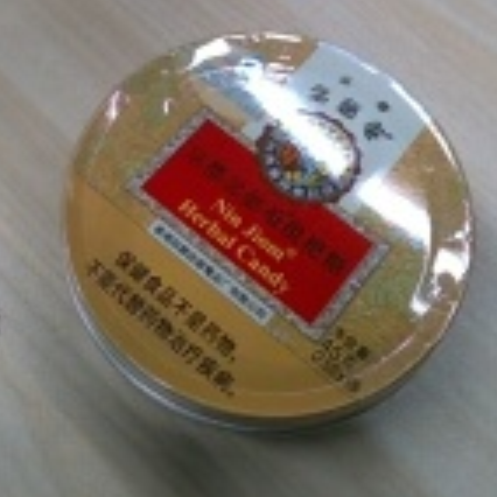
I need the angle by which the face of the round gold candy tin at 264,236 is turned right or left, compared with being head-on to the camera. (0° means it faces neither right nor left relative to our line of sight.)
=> 7° right
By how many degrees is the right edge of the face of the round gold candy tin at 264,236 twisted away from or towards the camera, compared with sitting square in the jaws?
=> 2° away
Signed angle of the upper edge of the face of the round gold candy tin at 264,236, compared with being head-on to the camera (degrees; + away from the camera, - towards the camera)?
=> 20
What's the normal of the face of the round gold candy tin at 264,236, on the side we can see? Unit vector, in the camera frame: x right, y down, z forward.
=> [0.09, -0.33, -0.94]
